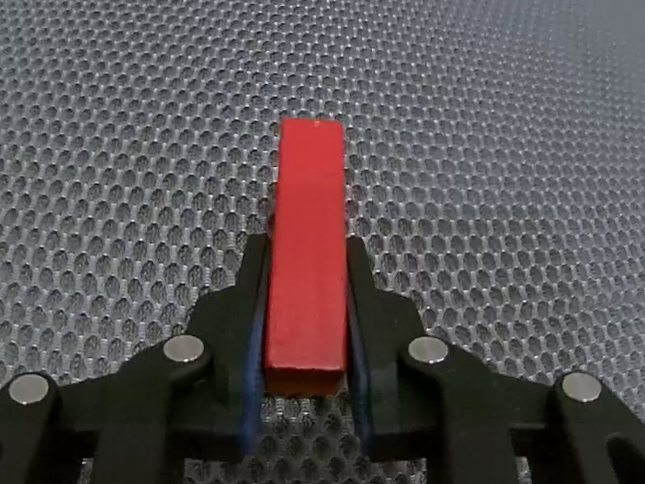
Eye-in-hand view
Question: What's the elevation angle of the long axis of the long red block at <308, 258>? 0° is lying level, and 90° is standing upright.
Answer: 4 degrees

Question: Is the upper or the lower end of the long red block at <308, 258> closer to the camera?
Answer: lower

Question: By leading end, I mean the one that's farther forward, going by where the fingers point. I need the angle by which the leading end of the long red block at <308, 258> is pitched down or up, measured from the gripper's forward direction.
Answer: 31 degrees up

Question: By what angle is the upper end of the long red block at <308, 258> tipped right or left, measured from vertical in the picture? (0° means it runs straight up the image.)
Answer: 3 degrees right

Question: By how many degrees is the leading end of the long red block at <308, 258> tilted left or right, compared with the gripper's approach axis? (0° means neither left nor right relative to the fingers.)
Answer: 3 degrees right

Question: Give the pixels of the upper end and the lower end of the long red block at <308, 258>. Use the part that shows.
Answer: <314, 119> and <302, 395>

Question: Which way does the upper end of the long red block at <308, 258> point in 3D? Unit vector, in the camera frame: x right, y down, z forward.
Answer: (0.02, -0.86, 0.51)

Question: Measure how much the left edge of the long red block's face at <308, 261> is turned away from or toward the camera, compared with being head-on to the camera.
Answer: 5 degrees toward

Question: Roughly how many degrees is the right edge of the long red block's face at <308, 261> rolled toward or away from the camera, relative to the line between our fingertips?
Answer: 3 degrees away

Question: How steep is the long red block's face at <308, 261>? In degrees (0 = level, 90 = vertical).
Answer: 6 degrees

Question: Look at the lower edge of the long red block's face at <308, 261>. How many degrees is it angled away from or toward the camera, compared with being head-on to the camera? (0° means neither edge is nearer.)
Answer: 28 degrees toward

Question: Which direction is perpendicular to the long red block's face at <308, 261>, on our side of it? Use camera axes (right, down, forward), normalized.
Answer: (0.10, -0.50, -0.86)

